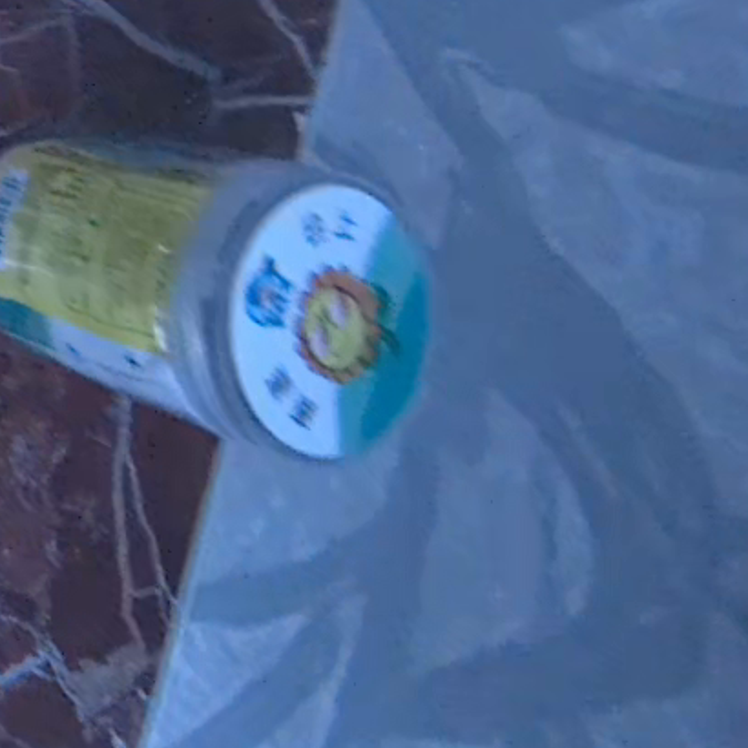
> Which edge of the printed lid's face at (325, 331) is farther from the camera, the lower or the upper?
lower
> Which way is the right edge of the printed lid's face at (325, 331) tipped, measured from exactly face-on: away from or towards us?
away
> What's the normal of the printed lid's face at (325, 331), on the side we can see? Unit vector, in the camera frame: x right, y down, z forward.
x=0.82, y=0.22, z=-0.53
